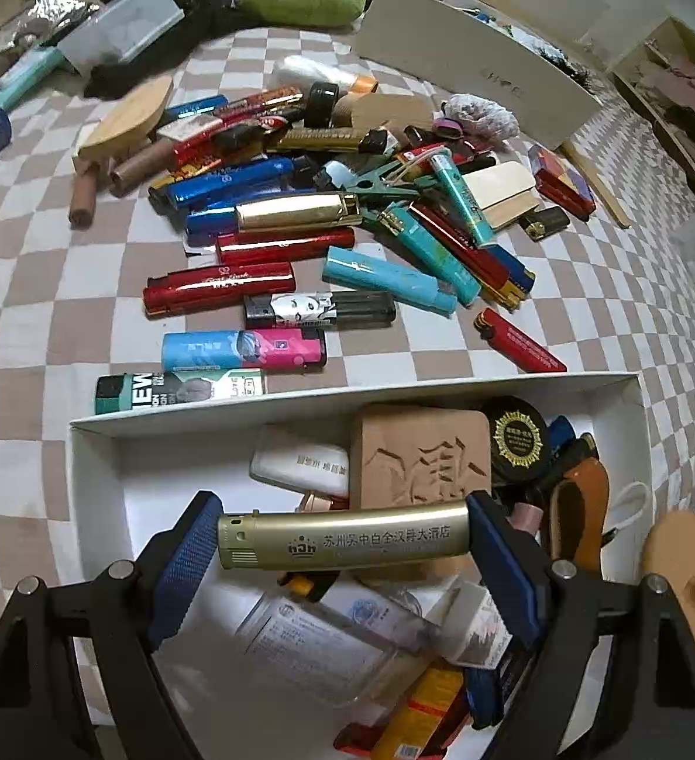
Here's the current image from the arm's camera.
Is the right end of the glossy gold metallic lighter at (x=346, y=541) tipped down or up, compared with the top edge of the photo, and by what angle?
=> Up by 4 degrees
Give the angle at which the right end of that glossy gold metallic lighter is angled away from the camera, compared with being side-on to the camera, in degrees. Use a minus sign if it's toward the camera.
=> -4
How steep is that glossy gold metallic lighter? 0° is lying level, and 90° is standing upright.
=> 19 degrees
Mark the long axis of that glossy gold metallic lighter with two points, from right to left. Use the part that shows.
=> (x=475, y=526) and (x=216, y=543)
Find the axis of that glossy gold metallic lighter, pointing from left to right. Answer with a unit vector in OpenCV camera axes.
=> [1.00, -0.09, -0.02]
